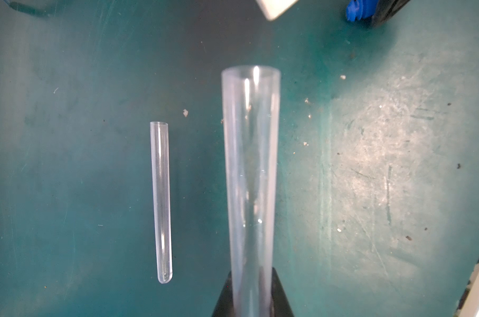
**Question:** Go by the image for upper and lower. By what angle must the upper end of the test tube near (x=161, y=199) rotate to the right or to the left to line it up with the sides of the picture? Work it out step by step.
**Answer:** Ends: upper (x=158, y=121); lower (x=165, y=283)
Result: turn it 3 degrees right

